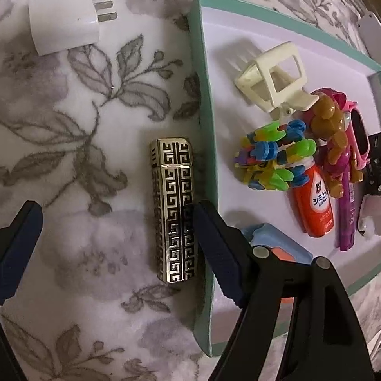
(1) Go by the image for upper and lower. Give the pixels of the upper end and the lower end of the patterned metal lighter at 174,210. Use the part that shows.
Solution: 169,137 and 175,282
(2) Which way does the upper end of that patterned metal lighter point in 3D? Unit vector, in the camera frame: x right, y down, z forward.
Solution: x=-0.08, y=-1.00, z=0.01
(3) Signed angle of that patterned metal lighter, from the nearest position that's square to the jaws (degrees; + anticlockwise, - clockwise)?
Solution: 3
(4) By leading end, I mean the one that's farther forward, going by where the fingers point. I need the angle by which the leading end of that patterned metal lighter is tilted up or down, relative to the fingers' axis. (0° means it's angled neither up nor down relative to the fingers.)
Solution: 62 degrees up.
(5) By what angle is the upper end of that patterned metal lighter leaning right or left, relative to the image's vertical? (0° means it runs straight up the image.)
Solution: 3 degrees left.
